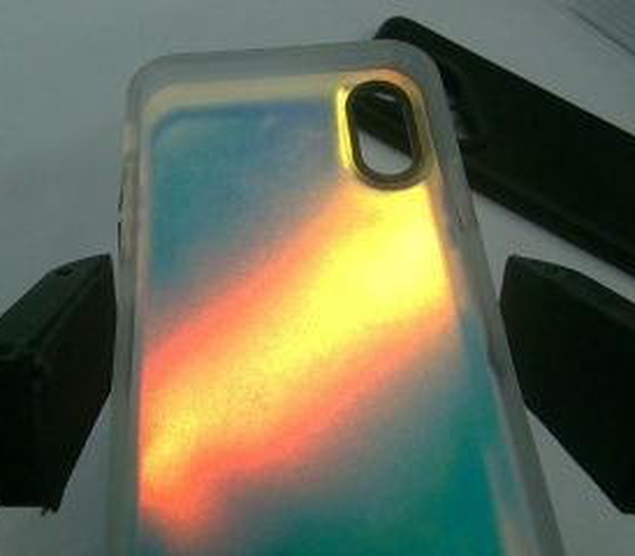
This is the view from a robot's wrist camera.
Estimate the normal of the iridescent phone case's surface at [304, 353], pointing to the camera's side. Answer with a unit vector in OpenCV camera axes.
[0.13, -0.42, -0.90]
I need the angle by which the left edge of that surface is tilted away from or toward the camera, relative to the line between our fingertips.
Toward the camera by 1°
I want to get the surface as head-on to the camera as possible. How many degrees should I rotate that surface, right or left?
Turn it left by 6°
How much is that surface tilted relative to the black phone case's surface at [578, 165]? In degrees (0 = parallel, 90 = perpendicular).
10°
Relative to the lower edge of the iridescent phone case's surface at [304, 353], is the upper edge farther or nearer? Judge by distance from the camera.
Farther
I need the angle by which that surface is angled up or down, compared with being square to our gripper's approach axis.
Up by 42°
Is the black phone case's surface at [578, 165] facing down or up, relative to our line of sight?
Up
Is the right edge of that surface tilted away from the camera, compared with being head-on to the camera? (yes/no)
Yes
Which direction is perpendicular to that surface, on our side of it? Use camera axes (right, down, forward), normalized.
[0.29, -0.45, -0.85]
